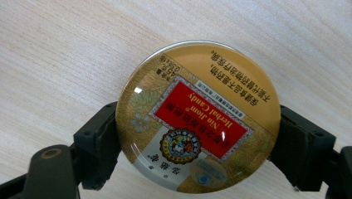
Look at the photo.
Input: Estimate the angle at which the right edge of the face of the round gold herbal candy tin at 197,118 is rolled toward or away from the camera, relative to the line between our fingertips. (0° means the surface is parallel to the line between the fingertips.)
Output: 2 degrees toward.
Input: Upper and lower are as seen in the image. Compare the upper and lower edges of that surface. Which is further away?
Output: Lower.
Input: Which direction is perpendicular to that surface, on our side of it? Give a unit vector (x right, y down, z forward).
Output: [-0.03, 0.28, -0.96]
